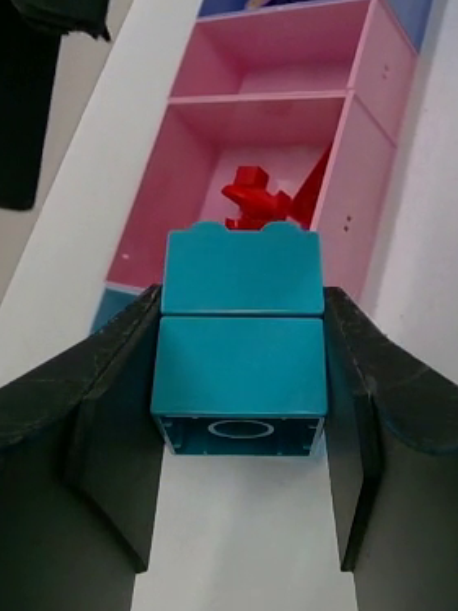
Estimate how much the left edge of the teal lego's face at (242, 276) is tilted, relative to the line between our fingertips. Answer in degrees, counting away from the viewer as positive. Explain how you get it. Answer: Normal (right, down, forward): x=-0.04, y=-0.41, z=-0.91
Line between the fingertips: x=1.00, y=0.00, z=-0.07
Result: -1
